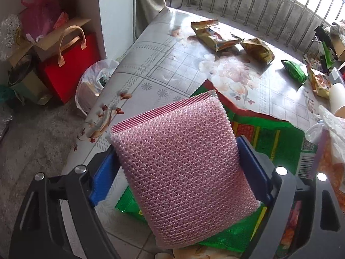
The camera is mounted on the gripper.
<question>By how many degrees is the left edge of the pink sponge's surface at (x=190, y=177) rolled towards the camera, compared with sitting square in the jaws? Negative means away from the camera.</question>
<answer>8</answer>
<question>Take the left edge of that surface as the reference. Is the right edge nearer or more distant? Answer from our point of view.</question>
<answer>More distant</answer>
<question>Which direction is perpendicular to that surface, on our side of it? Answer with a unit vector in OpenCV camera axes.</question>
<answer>[0.12, -0.07, -0.99]</answer>
